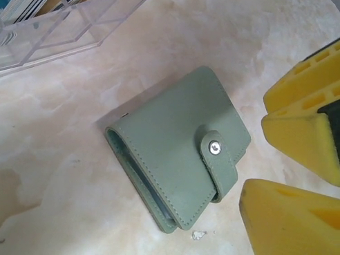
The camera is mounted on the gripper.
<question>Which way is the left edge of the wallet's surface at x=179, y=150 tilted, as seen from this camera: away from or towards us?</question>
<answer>towards us</answer>
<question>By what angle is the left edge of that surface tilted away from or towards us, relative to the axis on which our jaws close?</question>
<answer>towards us by 28 degrees</answer>
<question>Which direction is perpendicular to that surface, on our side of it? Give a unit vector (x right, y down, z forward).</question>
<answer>x=0.62, y=-0.25, z=-0.74</answer>
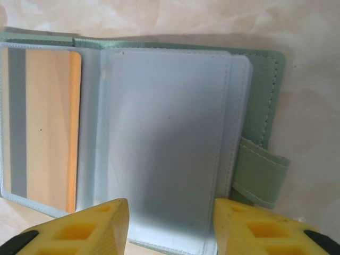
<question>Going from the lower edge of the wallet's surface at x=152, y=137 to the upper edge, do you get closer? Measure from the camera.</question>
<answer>yes</answer>
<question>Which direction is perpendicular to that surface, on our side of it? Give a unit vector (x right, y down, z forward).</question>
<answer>x=-0.28, y=0.14, z=-0.95</answer>
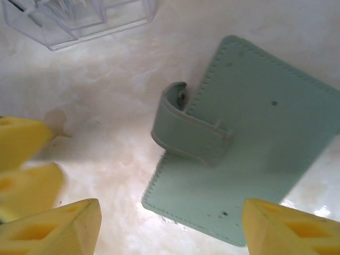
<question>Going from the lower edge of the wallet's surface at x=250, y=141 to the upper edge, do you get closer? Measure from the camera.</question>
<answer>yes</answer>
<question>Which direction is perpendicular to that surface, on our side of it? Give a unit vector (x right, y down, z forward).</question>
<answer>x=-0.08, y=0.29, z=-0.95</answer>
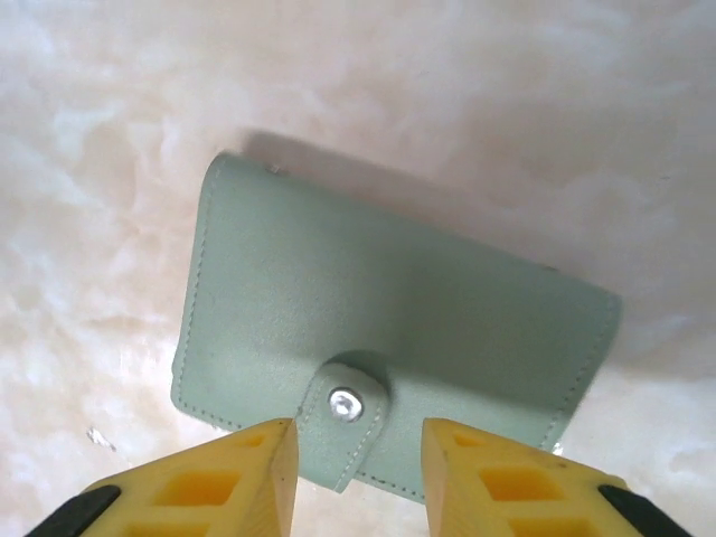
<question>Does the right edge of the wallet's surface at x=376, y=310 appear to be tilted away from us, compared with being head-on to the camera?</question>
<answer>no</answer>
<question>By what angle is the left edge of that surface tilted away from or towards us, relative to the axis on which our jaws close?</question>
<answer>away from us by 11 degrees</answer>
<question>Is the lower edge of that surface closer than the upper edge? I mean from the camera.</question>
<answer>no</answer>
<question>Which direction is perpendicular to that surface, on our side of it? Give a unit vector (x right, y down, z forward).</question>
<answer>x=-0.20, y=0.22, z=-0.96</answer>
